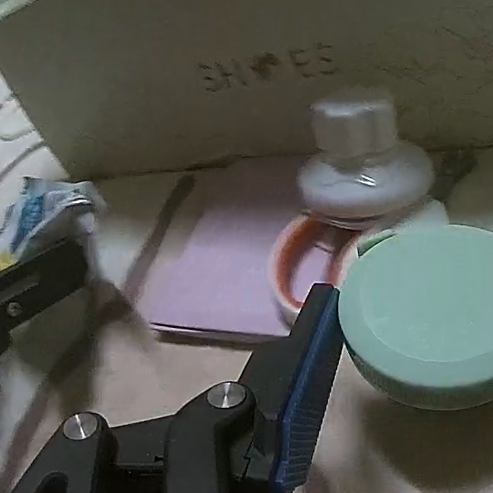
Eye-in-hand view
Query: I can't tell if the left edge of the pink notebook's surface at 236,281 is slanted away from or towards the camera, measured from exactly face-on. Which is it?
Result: away from the camera
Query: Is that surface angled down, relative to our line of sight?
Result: no
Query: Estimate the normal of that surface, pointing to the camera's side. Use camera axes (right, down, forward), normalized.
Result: [-0.44, -0.64, -0.63]
